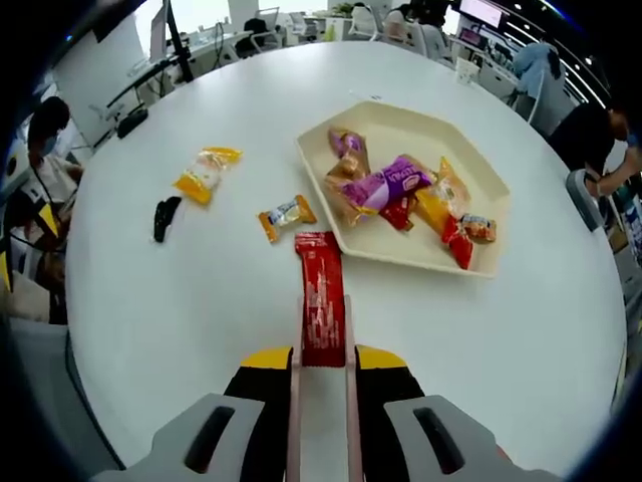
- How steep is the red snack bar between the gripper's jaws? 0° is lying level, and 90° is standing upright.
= 6 degrees
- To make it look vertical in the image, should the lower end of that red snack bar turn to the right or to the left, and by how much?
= turn it left by 2 degrees
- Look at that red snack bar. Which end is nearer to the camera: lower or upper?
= lower
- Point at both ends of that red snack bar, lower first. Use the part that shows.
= column 325, row 367 and column 321, row 232
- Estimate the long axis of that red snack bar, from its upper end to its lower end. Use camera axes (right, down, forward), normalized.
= x=0.02, y=0.84, z=-0.54
